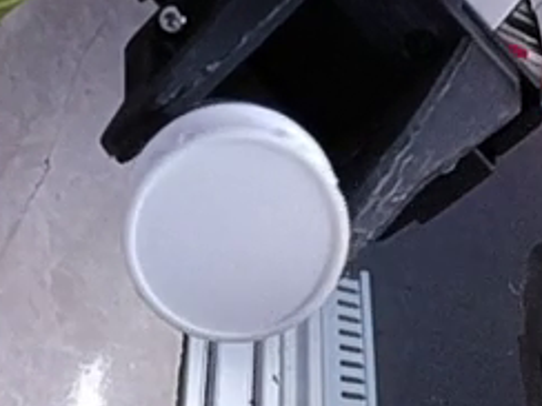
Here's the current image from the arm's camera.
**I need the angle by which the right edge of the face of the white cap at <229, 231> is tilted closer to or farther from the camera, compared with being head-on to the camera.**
0°

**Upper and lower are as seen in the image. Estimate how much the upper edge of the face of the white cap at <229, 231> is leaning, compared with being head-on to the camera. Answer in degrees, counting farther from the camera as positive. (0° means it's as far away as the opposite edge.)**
-14

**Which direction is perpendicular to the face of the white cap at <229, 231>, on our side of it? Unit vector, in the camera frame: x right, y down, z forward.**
[0.06, 0.20, -0.98]

